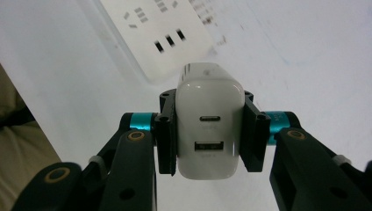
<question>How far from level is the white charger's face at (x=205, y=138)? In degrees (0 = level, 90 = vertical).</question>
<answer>21°.</answer>
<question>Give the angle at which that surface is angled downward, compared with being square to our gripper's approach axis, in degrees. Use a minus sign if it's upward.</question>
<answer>-2</answer>
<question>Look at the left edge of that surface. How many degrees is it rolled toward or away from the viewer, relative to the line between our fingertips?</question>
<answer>Away by 1°.</answer>
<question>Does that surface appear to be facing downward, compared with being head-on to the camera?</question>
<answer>Yes.</answer>
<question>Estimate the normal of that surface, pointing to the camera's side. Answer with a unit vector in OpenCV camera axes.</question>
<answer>x=-0.01, y=0.28, z=-0.96</answer>
